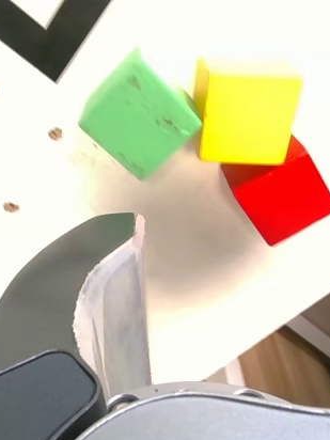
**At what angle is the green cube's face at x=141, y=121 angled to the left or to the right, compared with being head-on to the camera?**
to the right by 2 degrees

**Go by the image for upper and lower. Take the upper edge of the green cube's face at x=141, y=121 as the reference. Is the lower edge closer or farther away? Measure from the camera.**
farther away

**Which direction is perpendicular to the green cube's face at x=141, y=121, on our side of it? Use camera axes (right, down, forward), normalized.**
[0.08, 0.51, -0.85]

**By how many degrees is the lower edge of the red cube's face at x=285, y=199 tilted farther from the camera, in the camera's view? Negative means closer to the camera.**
30

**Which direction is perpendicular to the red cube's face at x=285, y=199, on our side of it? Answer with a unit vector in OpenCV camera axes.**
[0.01, 0.52, -0.85]

